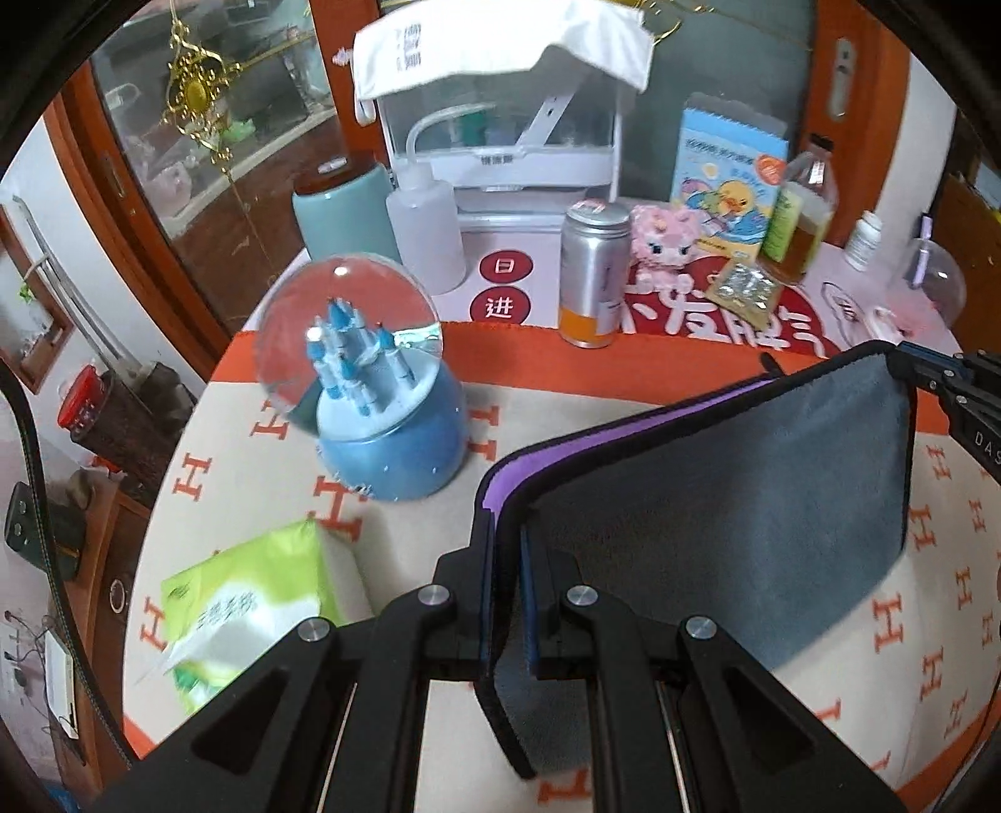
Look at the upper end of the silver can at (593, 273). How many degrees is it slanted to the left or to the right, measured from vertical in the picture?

3° right

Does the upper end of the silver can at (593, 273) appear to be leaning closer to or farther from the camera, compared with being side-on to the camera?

closer

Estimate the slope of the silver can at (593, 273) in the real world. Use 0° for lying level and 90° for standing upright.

81°

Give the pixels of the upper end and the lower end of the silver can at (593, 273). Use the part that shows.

(596, 199) and (588, 349)

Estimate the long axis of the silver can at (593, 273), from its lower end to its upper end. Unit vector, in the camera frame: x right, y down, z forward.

x=-0.08, y=-0.69, z=-0.72

